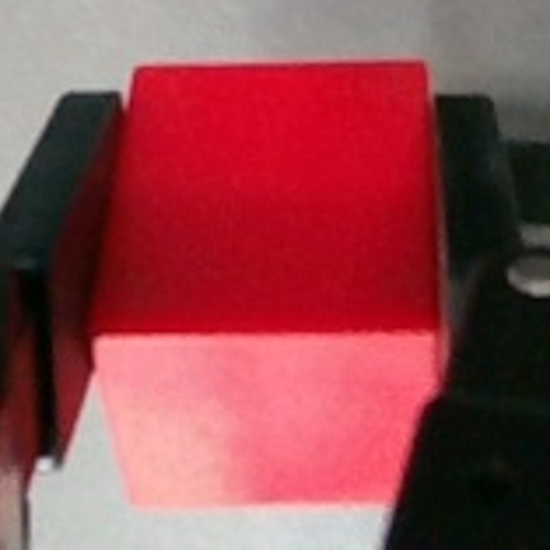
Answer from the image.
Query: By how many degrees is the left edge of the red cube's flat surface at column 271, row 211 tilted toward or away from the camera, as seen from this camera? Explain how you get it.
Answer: Normal (right, down, forward): [-0.05, -0.58, -0.81]
Result: 3° away.
